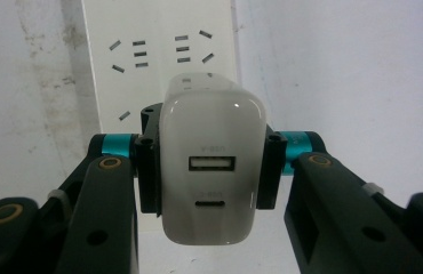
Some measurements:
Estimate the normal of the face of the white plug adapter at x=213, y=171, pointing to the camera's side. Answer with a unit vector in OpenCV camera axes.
(0.10, 0.31, -0.94)
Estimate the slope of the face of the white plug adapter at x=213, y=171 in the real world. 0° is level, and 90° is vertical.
11°.
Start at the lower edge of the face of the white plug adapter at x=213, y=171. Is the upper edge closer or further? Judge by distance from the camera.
Closer.
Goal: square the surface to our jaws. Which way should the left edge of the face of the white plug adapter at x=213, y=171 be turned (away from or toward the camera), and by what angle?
Turn it toward the camera by 1°.
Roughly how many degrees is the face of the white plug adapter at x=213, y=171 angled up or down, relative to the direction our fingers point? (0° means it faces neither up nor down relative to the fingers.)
0°.
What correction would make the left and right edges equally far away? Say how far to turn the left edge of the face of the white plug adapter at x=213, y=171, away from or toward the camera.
Turn it away from the camera by 7°.
